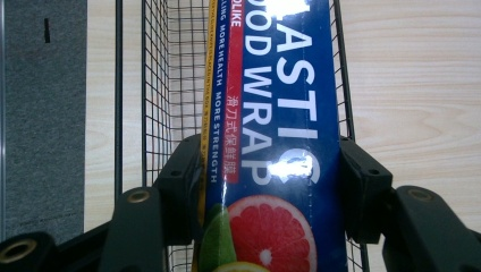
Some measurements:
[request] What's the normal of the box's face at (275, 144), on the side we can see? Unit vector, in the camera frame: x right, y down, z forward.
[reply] (0.10, -0.24, -0.97)
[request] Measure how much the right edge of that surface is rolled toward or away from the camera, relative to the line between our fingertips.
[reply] away from the camera by 6 degrees
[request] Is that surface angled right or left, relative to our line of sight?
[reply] right
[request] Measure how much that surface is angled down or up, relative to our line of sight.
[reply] up by 12 degrees
